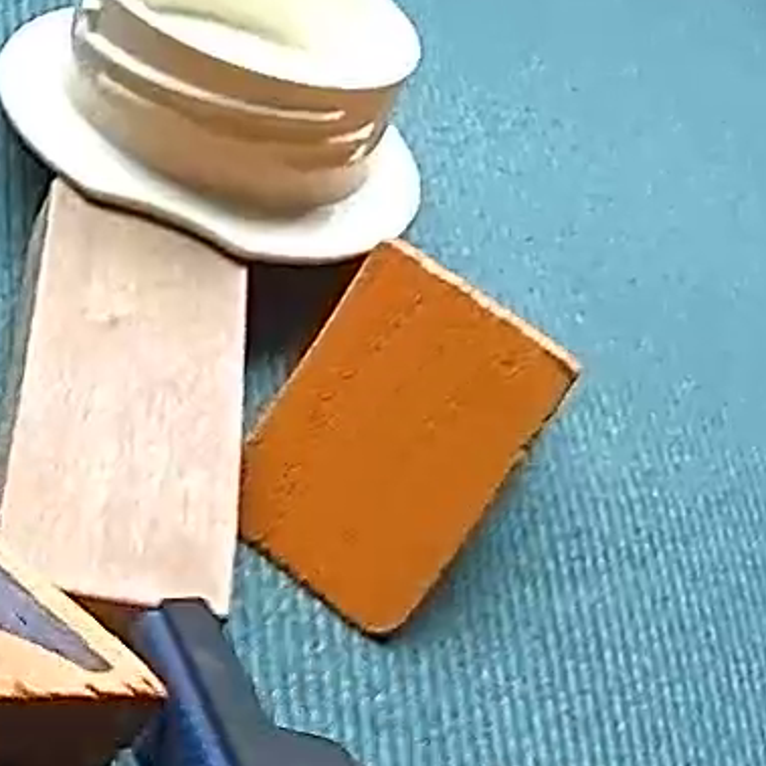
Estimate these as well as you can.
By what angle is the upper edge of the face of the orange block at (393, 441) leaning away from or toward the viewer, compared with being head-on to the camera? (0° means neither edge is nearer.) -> 5 degrees toward.
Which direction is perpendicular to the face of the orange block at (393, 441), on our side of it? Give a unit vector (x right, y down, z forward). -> [-0.01, 0.04, -1.00]
